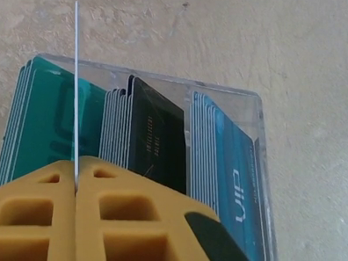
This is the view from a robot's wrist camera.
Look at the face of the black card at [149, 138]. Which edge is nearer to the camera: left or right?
the left edge
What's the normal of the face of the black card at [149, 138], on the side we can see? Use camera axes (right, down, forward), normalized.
[0.89, -0.08, -0.45]
